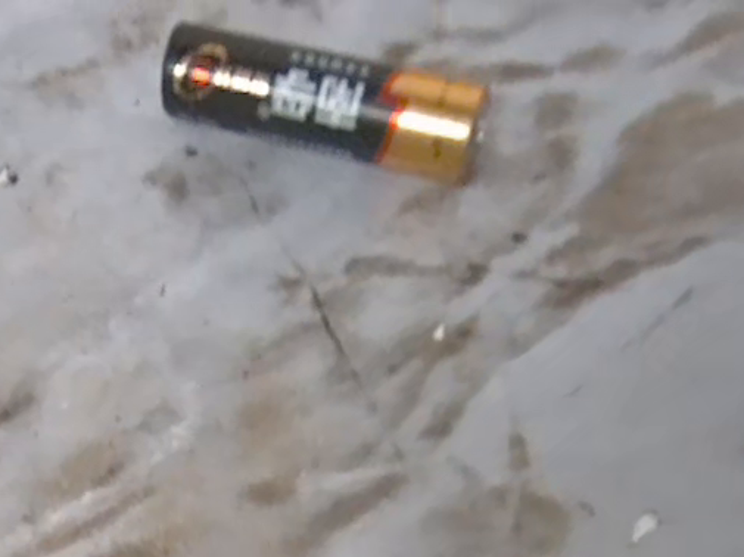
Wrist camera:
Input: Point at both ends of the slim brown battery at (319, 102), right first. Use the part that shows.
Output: (479, 136) and (161, 69)
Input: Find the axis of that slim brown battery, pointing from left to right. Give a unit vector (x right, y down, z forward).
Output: (0.95, 0.24, -0.18)
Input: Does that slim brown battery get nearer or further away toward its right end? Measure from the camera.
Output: nearer
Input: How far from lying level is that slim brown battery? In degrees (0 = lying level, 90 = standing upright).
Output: 1°
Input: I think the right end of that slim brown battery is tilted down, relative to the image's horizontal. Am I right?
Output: yes
